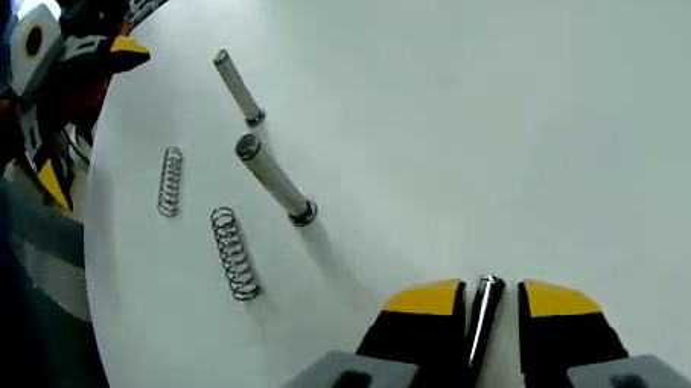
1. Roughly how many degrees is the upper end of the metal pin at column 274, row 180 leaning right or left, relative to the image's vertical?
left by 39 deg
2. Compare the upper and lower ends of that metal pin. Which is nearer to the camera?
upper
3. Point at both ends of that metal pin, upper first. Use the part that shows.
column 242, row 136 and column 310, row 221
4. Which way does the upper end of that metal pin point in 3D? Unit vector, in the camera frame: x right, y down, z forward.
x=-0.31, y=-0.49, z=-0.82
